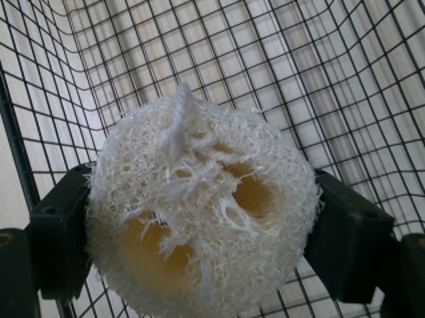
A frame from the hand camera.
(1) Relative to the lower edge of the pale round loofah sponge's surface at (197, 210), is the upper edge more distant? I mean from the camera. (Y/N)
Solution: N
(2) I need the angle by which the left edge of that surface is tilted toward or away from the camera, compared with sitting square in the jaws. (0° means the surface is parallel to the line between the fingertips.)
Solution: 3 degrees away
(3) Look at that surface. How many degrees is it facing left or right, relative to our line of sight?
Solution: 4 degrees right
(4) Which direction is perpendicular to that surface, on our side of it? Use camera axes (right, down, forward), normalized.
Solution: x=0.12, y=0.17, z=-0.98
